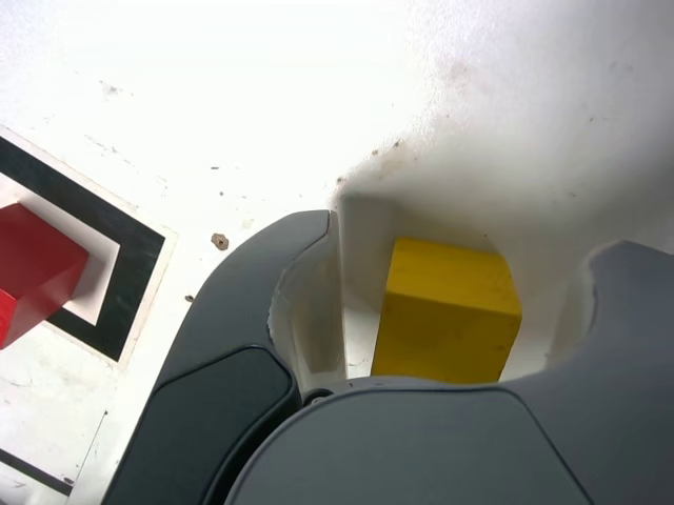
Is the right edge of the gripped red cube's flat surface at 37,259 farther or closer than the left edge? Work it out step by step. Normal (right, down, forward): (0.60, -0.64, -0.48)
Result: farther
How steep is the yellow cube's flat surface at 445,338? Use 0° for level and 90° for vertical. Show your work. Normal (right, down, forward): (-0.17, 0.37, -0.91)
Up: (-0.21, 0.47, -0.86)
Result: 7°
